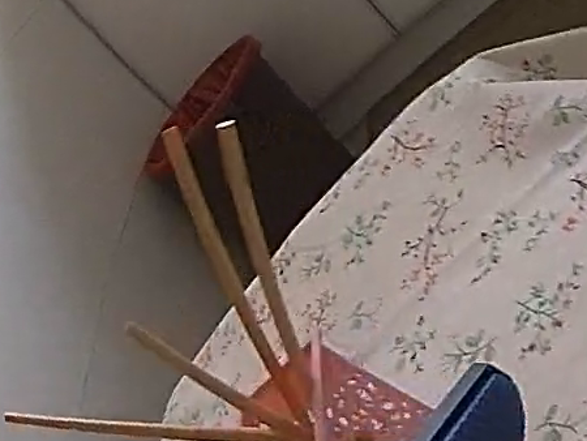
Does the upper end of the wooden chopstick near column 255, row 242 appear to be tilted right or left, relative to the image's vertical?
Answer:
left
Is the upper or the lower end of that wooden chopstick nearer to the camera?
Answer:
upper
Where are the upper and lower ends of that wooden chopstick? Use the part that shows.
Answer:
column 224, row 122 and column 296, row 359
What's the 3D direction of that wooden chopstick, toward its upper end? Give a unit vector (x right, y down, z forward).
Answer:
[-0.27, -0.91, -0.32]
